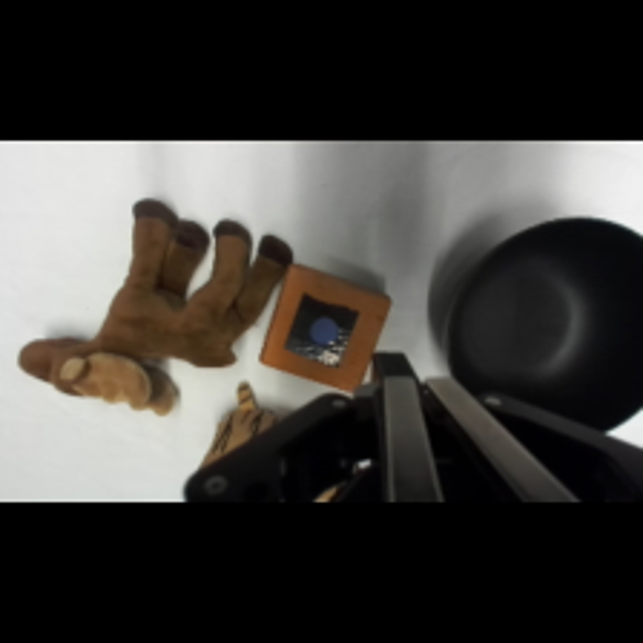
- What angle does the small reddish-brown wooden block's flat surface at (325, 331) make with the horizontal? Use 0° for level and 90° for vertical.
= 2°.
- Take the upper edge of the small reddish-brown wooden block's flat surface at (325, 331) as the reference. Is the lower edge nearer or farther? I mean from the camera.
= Farther.
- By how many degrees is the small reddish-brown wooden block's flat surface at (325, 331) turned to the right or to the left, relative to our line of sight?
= 1° to the right.
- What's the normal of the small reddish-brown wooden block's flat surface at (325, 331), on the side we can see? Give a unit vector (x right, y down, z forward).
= x=0.01, y=0.19, z=-0.98
